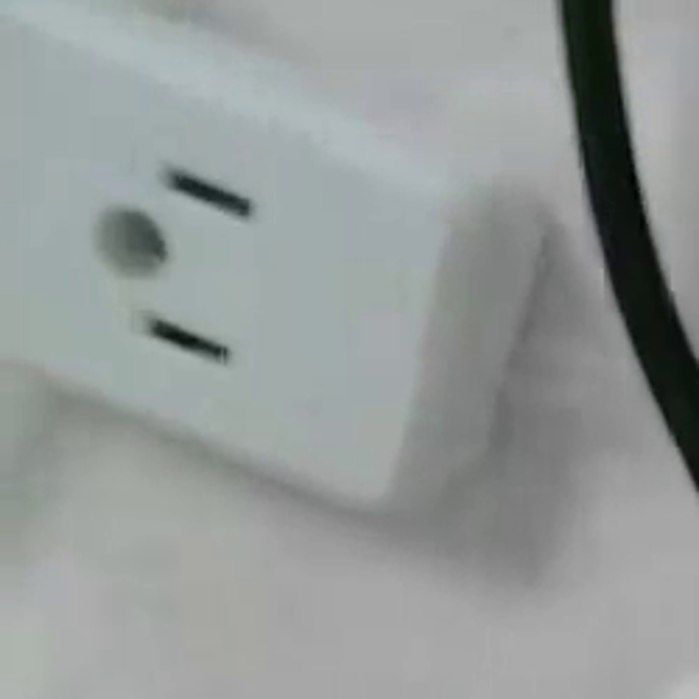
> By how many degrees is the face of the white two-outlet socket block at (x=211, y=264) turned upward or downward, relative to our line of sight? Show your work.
Normal (right, down, forward): x=-0.39, y=0.17, z=-0.90
Result: 8° down
